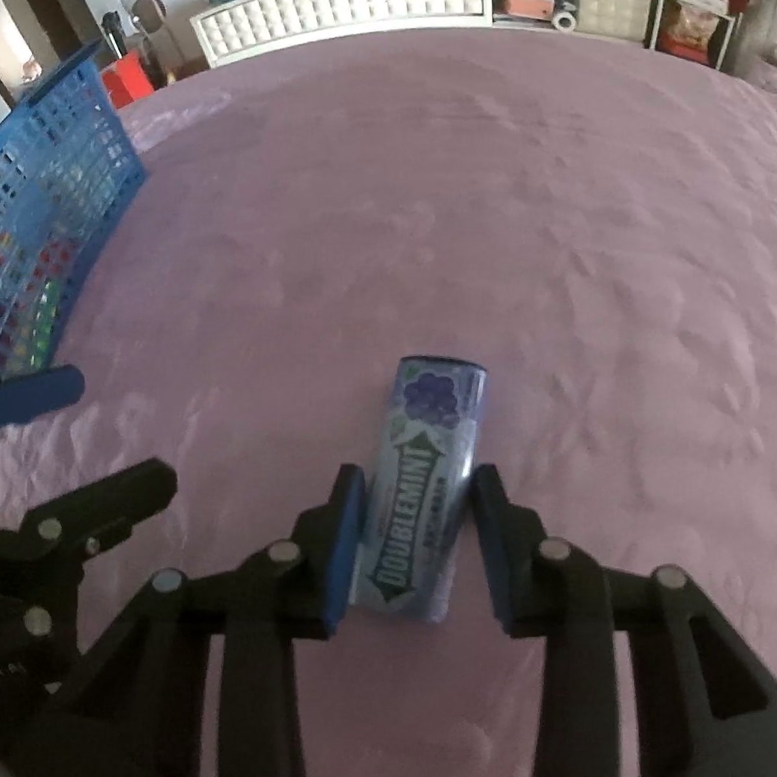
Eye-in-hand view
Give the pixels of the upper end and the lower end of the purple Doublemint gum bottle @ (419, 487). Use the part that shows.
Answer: (442, 356) and (394, 616)
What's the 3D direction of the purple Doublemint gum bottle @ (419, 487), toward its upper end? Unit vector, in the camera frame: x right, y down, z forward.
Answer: (0.19, -0.96, 0.20)
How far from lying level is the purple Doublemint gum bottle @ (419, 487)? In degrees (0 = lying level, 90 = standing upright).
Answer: 6°
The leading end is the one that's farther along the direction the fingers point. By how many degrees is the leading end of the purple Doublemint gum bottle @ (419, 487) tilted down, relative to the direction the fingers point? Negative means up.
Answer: -60
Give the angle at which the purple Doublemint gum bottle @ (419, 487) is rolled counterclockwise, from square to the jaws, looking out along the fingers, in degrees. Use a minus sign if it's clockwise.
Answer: -12
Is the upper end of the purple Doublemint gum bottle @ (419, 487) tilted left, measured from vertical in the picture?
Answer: no
